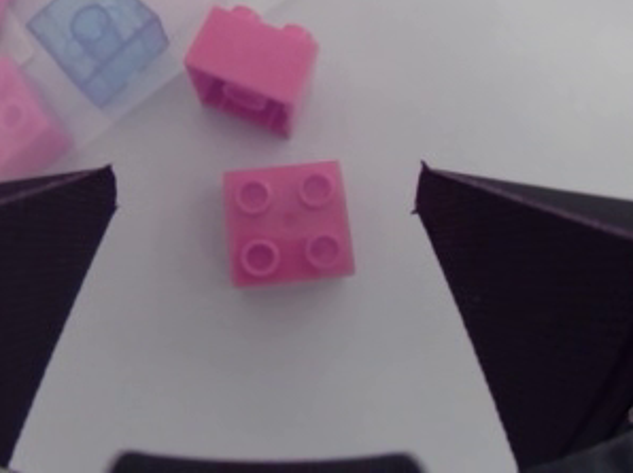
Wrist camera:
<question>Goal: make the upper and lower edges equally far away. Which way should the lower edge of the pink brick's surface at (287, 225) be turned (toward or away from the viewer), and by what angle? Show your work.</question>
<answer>Normal (right, down, forward): (0.12, -0.04, -0.99)
Result: Turn it away from the viewer by 3°</answer>
